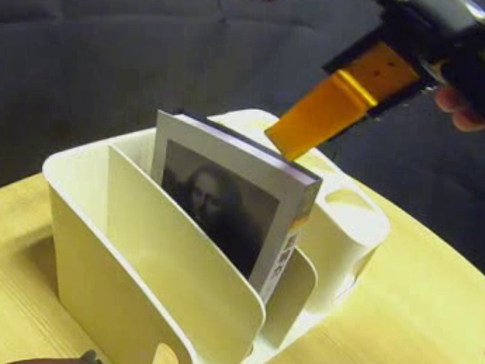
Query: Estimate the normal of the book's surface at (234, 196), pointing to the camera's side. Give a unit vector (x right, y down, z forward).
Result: [-0.61, 0.18, -0.77]
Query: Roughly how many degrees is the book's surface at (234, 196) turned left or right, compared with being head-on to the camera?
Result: 40 degrees left
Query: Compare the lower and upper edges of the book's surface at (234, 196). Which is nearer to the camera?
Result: the upper edge
